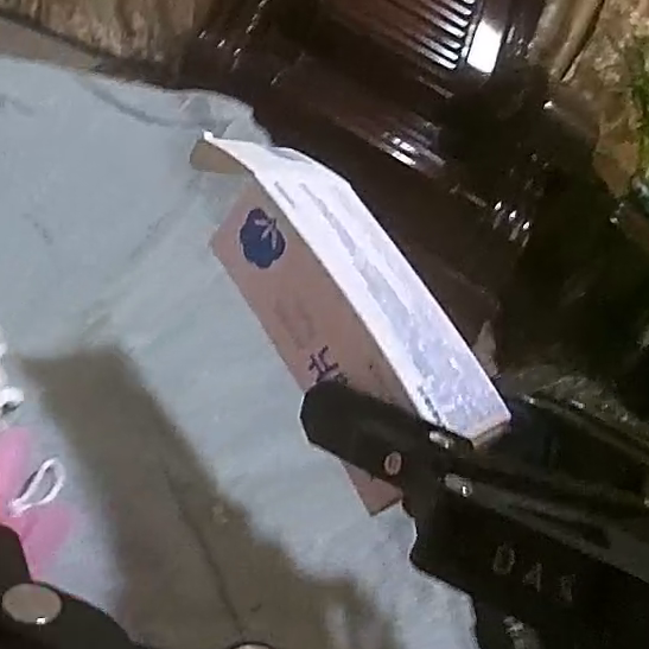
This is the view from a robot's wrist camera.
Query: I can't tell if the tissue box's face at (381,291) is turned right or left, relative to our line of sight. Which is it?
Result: right
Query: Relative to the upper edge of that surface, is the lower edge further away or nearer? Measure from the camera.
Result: nearer
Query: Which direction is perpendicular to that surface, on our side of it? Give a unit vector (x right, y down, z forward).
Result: x=0.59, y=-0.65, z=-0.48
